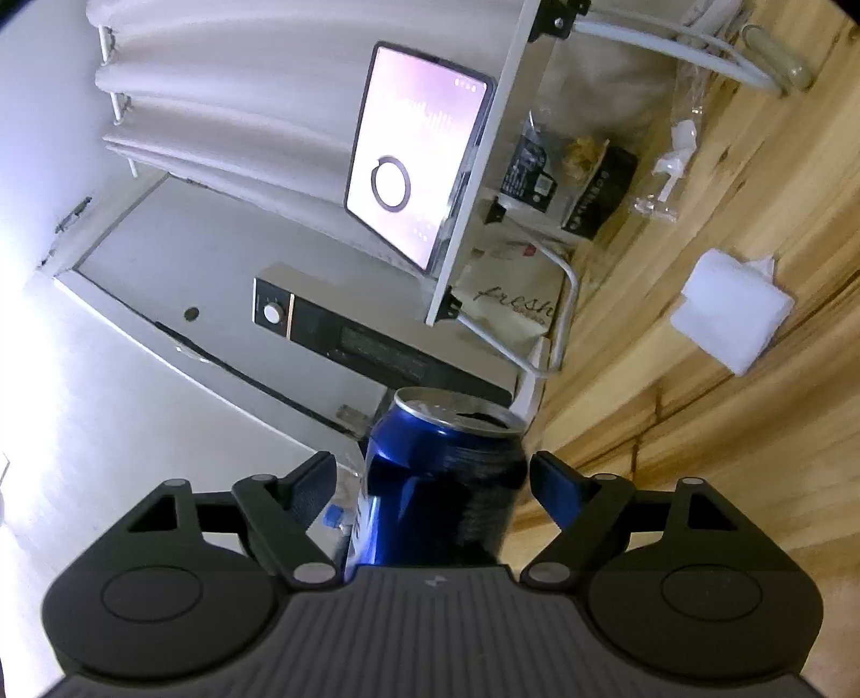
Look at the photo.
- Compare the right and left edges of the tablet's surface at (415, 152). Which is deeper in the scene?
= Left
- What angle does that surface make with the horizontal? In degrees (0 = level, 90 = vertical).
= 64 degrees
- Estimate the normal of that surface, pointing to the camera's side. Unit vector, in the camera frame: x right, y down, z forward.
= (-0.70, 0.41, -0.59)
